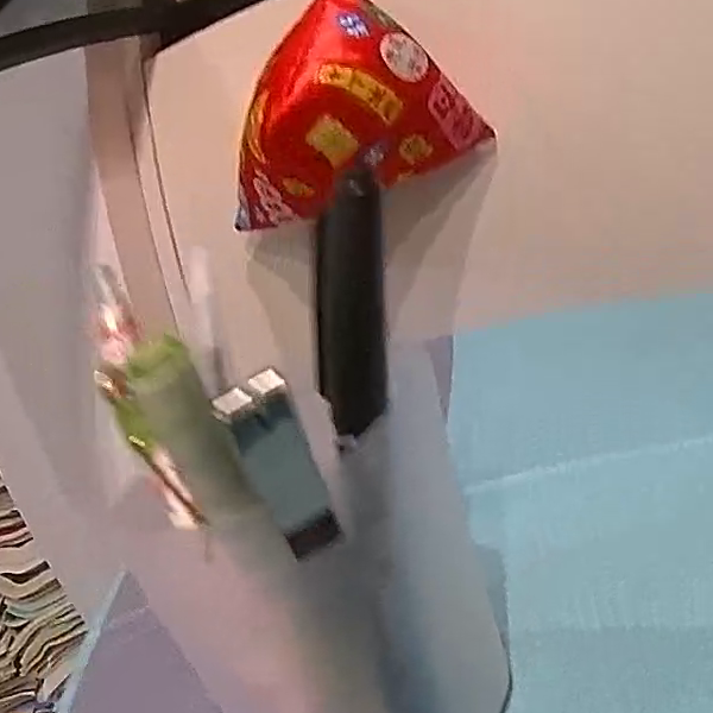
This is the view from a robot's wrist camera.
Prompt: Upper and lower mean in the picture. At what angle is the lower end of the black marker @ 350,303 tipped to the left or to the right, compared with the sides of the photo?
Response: 0 degrees.

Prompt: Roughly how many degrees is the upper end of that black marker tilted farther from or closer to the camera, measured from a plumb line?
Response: 9 degrees farther from the camera.

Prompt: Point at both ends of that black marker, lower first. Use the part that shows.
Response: 355,439 and 356,167

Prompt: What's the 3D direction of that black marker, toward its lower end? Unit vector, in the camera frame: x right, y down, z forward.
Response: (0.10, 0.99, 0.13)

